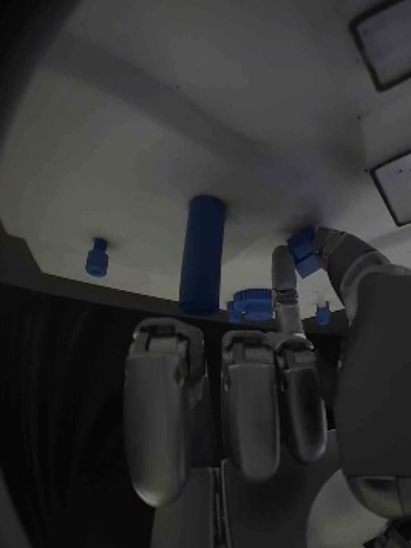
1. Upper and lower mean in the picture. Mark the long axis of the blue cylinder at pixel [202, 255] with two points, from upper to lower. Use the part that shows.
[209, 196] and [198, 315]
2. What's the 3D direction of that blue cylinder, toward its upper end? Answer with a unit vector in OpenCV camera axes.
x=0.09, y=-0.95, z=0.29
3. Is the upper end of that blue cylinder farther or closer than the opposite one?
Farther
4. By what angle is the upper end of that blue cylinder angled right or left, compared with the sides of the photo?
6° right
